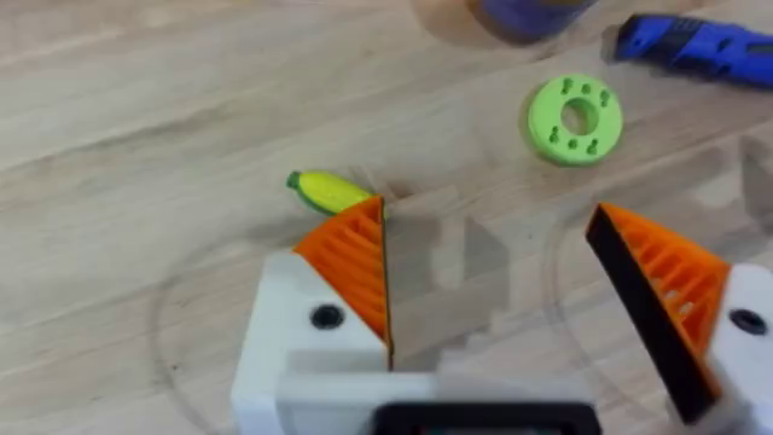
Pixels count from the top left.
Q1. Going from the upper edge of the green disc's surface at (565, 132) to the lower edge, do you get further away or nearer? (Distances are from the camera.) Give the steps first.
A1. Normal (right, down, forward): x=0.00, y=-0.10, z=-1.00
Result: Nearer

